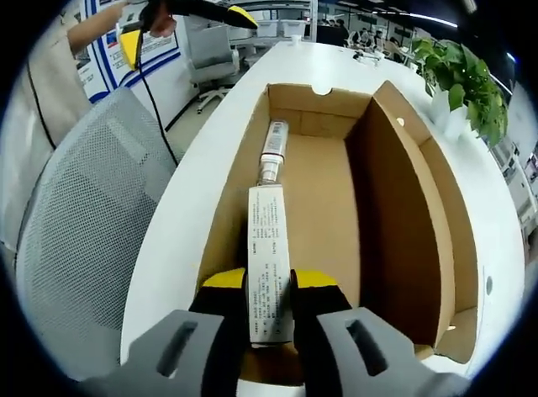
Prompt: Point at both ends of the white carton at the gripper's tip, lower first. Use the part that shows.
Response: (270, 343) and (264, 185)

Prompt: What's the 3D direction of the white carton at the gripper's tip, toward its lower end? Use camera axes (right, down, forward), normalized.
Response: x=0.04, y=0.79, z=-0.61

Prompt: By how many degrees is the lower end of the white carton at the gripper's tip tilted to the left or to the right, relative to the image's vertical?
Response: 2 deg right

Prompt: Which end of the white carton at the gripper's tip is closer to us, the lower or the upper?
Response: Lower

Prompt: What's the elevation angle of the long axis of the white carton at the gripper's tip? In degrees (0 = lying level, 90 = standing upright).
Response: 5 deg

